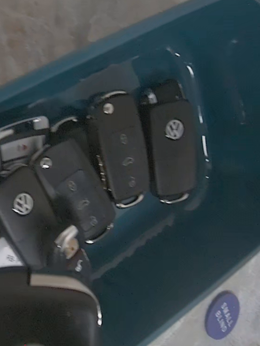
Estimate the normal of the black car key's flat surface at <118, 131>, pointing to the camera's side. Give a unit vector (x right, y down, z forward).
[0.50, 0.08, -0.86]

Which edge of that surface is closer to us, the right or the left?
left

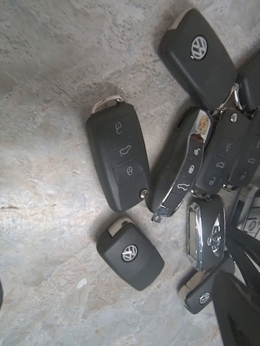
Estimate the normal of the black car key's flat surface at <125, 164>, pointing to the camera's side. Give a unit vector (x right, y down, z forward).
[0.52, 0.32, -0.79]

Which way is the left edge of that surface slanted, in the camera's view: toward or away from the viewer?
toward

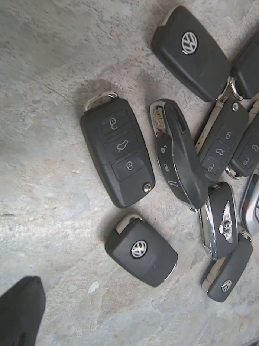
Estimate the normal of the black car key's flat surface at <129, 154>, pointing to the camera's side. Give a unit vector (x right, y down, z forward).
[0.45, 0.26, -0.85]

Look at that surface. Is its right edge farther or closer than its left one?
farther

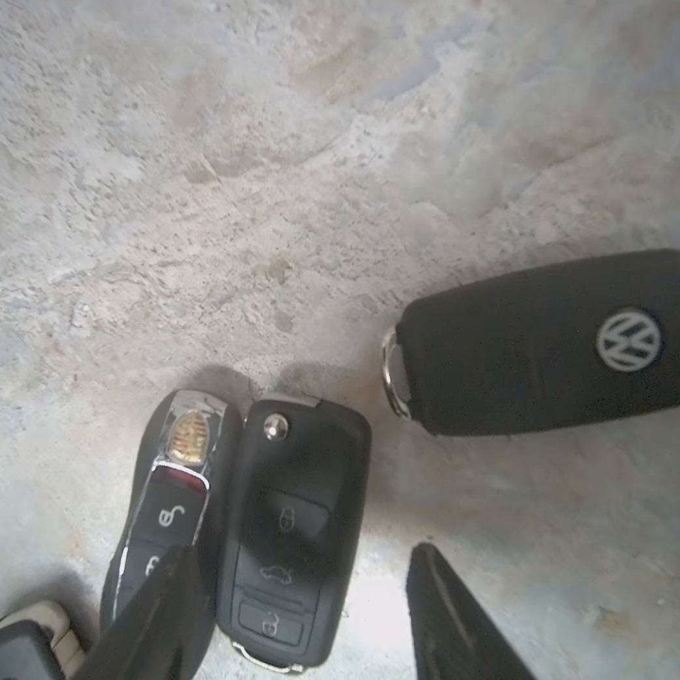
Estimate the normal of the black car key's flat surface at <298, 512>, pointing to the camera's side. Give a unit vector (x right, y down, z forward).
[-0.13, 0.06, -0.99]

